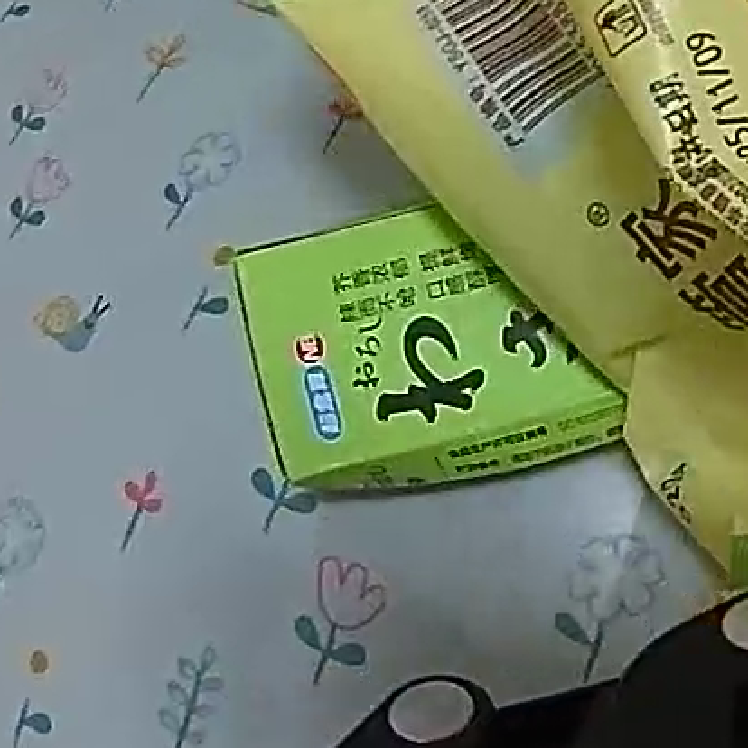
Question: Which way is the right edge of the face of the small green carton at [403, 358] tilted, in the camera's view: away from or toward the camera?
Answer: toward the camera

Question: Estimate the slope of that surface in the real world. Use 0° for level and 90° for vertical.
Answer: 10°

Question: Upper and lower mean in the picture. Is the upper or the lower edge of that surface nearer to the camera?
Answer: the lower edge

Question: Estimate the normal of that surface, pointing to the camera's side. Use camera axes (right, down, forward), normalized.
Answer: x=-0.31, y=-0.27, z=-0.91

